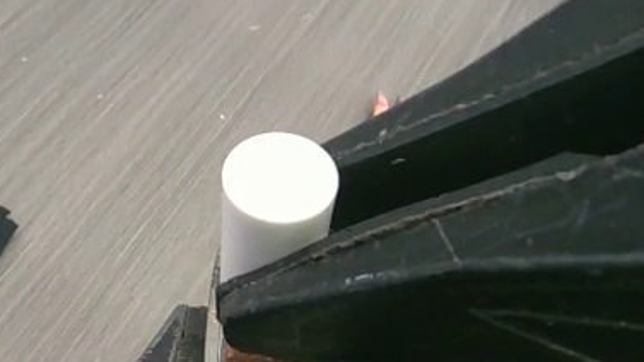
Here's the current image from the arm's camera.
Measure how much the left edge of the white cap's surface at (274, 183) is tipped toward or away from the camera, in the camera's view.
Toward the camera by 6 deg
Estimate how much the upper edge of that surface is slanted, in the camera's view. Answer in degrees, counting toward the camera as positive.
-36
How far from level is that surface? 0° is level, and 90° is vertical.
8 deg
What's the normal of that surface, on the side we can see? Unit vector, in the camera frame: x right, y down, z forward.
[0.15, -0.59, -0.80]
